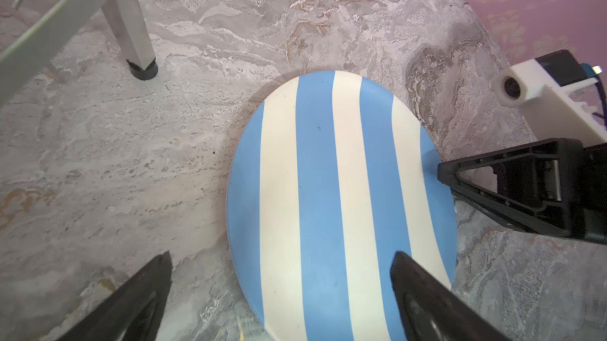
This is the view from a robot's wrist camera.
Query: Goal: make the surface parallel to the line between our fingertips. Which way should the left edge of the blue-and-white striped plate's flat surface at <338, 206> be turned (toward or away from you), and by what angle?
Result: Turn it away from me by 20°
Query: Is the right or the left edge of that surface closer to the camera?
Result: The left edge
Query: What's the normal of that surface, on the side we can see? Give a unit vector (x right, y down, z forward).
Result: [0.43, -0.18, -0.88]
